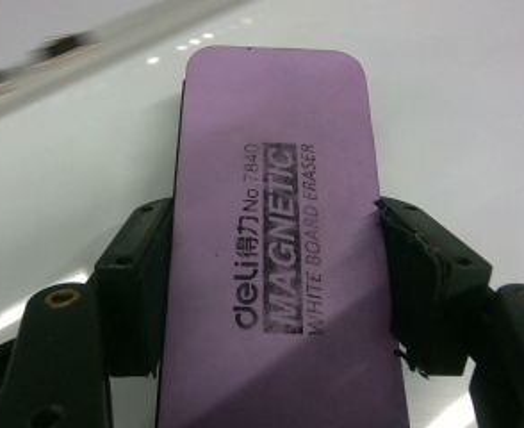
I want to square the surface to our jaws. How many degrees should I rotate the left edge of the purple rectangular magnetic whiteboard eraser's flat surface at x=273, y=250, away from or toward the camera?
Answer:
turn it away from the camera by 3°
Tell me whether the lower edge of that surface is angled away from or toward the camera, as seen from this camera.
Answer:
toward
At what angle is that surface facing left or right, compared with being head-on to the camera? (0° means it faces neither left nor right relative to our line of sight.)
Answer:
right by 9°
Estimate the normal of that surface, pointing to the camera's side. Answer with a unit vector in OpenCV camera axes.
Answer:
(0.11, -0.35, -0.93)
